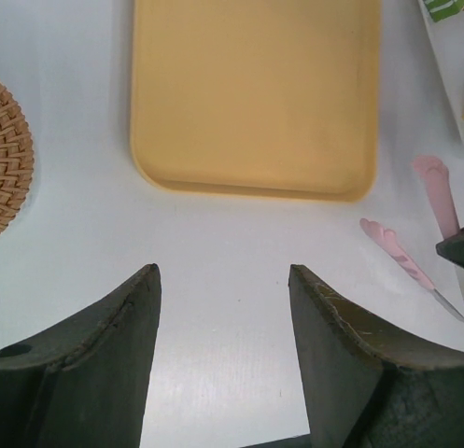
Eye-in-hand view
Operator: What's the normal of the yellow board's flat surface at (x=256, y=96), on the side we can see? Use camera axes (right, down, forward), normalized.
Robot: x=0.41, y=0.01, z=-0.91
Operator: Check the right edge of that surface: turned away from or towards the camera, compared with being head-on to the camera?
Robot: away from the camera
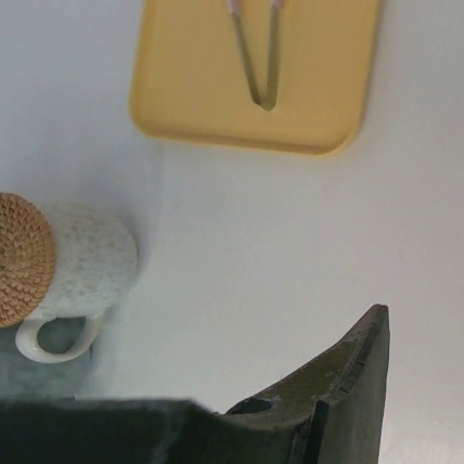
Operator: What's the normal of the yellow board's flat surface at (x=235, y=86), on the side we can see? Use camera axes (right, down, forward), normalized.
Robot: x=-0.58, y=-0.07, z=-0.81
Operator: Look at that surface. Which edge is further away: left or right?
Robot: the left edge
